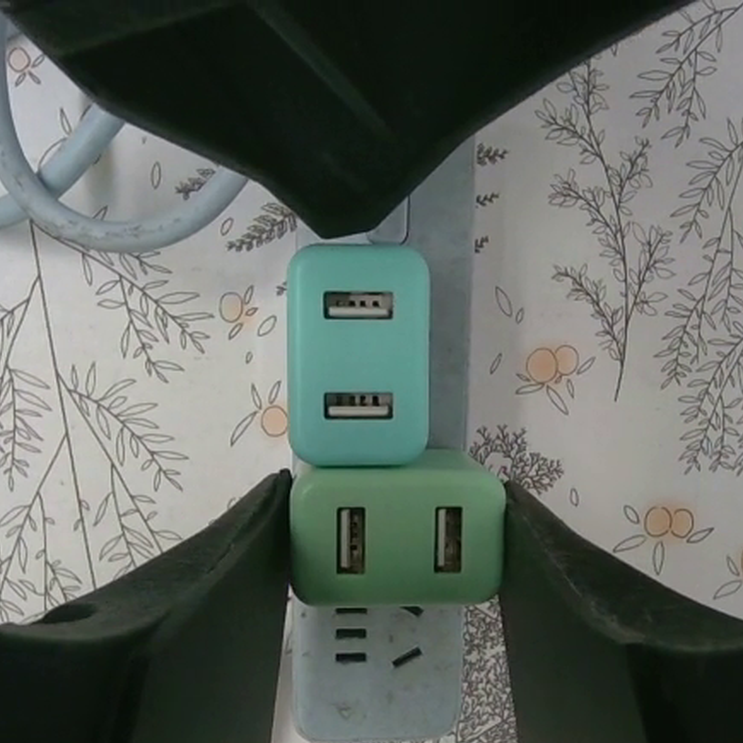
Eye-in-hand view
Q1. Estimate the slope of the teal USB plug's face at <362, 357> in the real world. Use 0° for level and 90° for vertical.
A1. 5°

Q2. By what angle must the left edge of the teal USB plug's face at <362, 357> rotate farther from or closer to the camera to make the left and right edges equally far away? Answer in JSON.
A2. {"turn": "closer", "degrees": 1}

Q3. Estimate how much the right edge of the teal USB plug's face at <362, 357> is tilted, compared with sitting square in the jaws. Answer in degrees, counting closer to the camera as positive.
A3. -3

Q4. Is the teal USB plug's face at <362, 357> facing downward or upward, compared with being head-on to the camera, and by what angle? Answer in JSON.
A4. {"direction": "none", "degrees": 0}

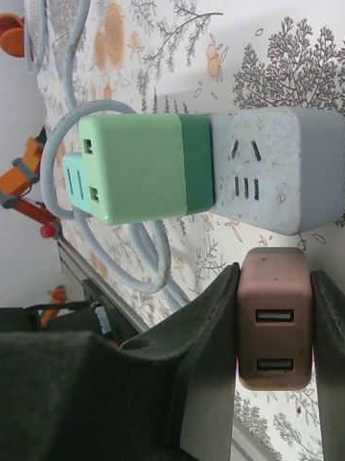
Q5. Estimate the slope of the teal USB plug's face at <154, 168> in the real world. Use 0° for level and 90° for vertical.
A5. 88°

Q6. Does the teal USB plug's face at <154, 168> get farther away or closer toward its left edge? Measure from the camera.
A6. Closer

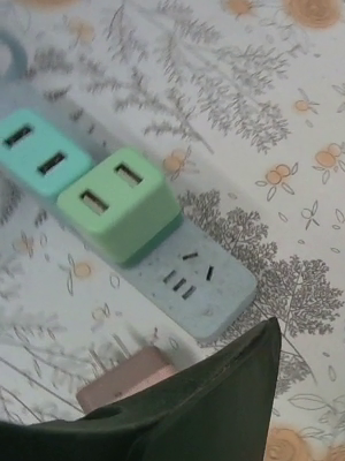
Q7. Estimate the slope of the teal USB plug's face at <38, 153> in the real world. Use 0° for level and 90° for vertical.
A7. 2°

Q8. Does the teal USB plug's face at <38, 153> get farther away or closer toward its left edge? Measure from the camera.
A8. Farther away

